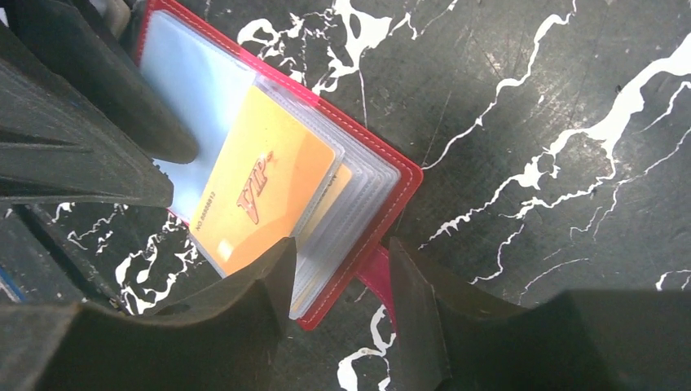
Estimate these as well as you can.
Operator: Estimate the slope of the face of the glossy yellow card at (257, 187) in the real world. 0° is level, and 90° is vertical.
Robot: 10°
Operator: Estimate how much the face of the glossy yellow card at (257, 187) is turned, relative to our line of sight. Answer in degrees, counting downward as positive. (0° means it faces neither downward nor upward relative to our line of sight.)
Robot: 6
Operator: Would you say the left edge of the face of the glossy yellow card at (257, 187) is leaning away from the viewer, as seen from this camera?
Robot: yes
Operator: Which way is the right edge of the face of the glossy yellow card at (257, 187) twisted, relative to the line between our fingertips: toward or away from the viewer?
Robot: toward the viewer
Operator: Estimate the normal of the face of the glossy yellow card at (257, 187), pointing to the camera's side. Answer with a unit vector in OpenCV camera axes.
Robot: [-0.48, 0.10, -0.87]
